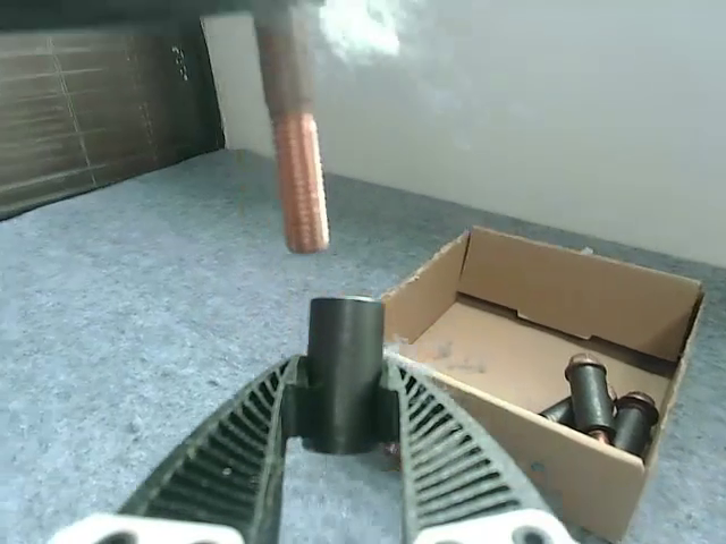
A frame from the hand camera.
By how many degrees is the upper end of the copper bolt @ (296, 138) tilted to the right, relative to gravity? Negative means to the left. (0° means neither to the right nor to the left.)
0

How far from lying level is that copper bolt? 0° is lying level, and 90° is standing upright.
72 degrees.

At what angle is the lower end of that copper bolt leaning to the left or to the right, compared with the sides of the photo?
Right by 8 degrees.

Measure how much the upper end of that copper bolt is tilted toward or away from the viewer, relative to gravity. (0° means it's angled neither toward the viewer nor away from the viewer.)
Away by 18 degrees.

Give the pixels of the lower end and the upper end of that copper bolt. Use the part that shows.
(312, 252) and (279, 8)

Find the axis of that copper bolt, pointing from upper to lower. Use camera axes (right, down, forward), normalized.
[0.11, 0.97, 0.21]

